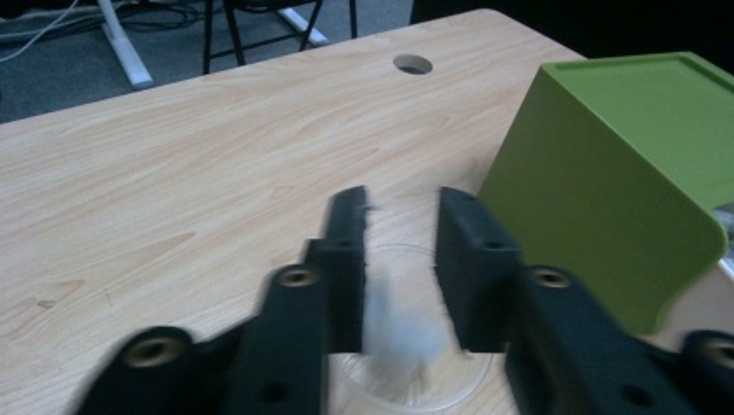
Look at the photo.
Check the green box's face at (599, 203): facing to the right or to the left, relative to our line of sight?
Left

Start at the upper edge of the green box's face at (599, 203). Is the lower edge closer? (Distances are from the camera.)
No

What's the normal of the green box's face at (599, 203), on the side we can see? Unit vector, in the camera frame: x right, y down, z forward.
[-0.94, 0.16, -0.29]

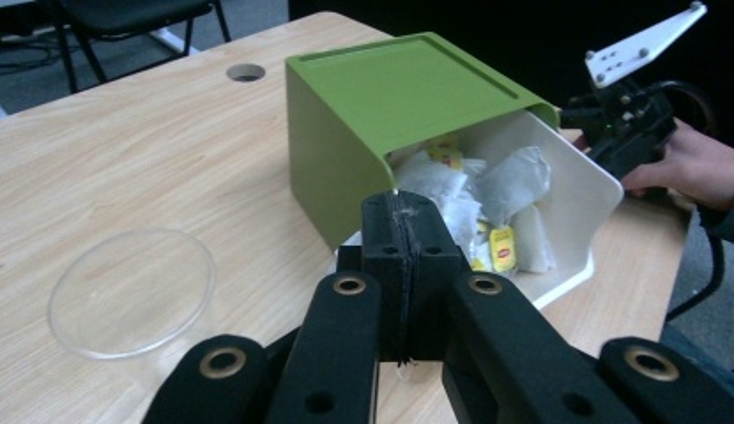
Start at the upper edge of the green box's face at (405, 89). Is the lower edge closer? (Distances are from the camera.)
Yes

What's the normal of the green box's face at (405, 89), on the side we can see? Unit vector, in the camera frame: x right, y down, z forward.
[0.10, -0.70, -0.70]

